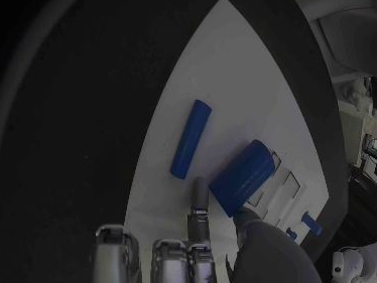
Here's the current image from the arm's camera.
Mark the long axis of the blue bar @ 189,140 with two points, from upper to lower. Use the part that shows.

204,103 and 177,177

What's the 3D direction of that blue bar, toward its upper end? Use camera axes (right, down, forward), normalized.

[0.39, -0.92, -0.07]

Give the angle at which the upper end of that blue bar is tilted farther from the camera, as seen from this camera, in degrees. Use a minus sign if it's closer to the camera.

-4

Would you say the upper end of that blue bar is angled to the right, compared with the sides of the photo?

yep

